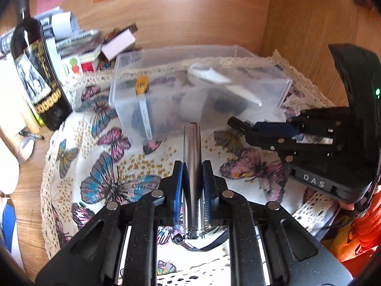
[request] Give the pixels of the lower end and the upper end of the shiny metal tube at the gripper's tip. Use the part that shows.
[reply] (194, 239) and (191, 122)
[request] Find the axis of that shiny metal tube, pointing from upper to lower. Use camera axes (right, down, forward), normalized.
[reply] x=0.01, y=0.87, z=-0.49
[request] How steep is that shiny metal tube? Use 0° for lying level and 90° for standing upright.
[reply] 8 deg.
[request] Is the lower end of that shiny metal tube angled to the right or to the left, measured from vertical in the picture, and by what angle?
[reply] Right by 1 deg.
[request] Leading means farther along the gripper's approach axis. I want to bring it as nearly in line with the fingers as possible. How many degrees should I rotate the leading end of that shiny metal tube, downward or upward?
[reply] Turn it down by 40 deg.
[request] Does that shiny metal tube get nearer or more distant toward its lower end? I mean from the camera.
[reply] Nearer.
